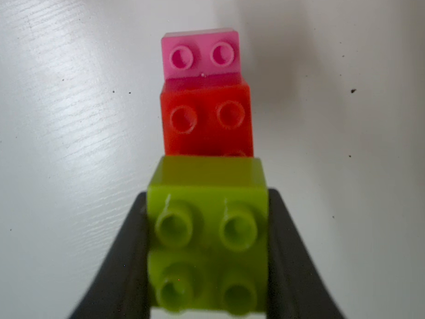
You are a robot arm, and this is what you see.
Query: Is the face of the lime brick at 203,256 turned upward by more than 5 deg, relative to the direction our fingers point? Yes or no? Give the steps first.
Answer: Normal (right, down, forward): [0.01, 0.33, -0.95]
Fingers: [-0.02, -0.73, 0.69]
Result: yes
